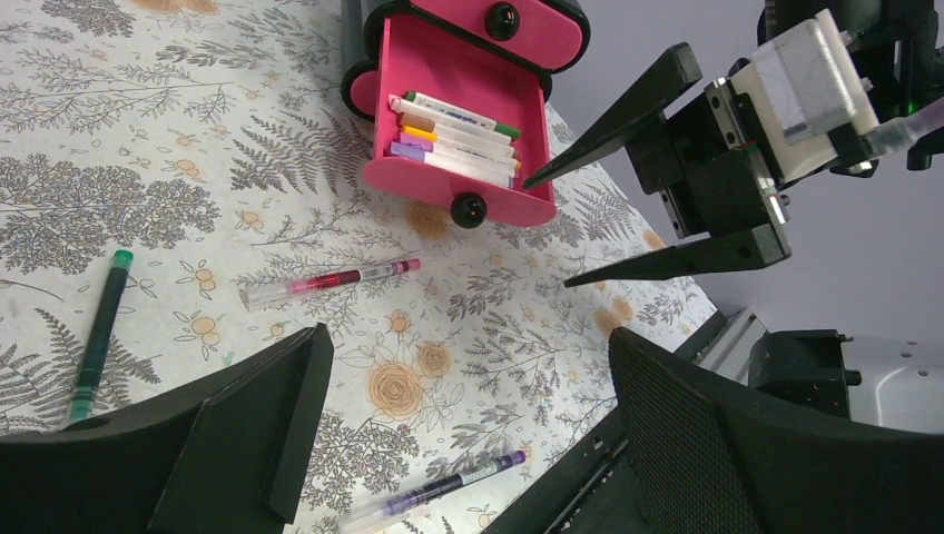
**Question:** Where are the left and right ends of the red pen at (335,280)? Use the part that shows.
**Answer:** (243,300) and (420,263)

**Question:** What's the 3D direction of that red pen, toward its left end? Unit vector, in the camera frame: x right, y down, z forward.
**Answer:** (-0.72, 0.17, -0.67)

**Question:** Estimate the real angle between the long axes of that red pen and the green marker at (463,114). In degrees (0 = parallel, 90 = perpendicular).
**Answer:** 22°

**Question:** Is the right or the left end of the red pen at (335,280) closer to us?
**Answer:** Left

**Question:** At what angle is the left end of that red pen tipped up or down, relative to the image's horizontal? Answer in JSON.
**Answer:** {"direction": "down", "degrees": 12}

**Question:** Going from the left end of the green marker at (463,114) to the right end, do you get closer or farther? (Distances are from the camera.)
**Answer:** Farther

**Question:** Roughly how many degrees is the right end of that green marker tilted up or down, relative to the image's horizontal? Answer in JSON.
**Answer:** {"direction": "down", "degrees": 20}

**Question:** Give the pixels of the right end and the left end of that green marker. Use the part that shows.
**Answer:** (520,135) and (405,94)

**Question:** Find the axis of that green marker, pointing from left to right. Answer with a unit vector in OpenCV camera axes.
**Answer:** (0.85, 0.14, 0.51)

